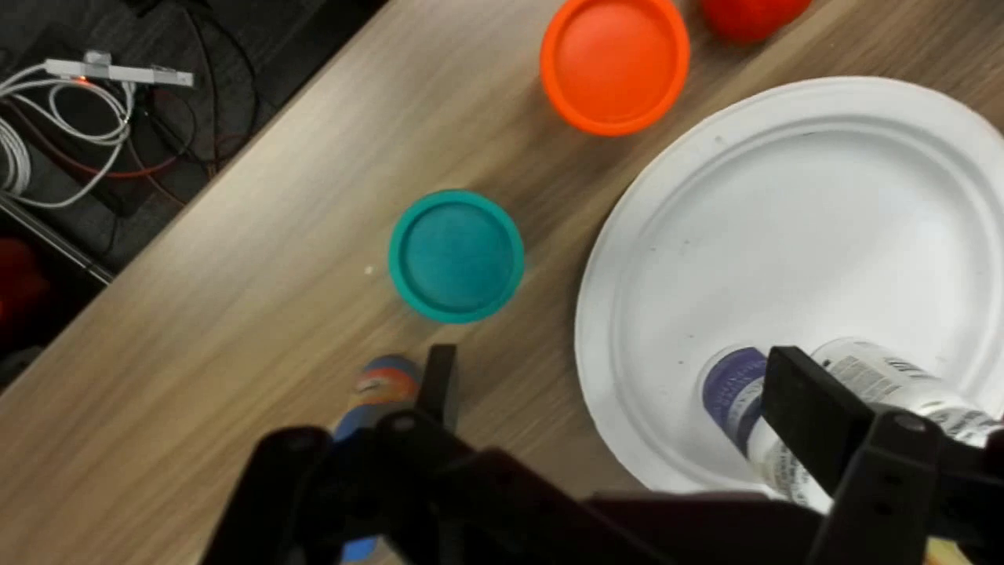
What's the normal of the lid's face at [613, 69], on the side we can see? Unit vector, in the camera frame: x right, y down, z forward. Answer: x=0.05, y=0.25, z=-0.97
